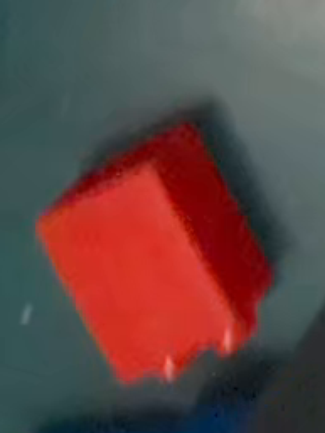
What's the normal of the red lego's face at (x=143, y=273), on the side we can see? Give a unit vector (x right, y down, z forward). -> [-0.45, 0.54, -0.71]
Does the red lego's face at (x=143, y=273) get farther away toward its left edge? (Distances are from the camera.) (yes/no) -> yes
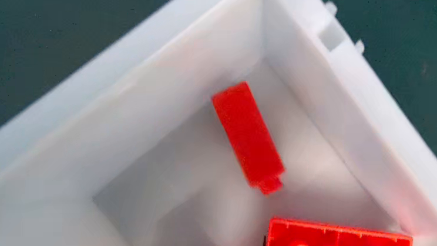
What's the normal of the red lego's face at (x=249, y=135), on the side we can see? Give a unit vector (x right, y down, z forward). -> [-0.19, -0.05, -0.98]
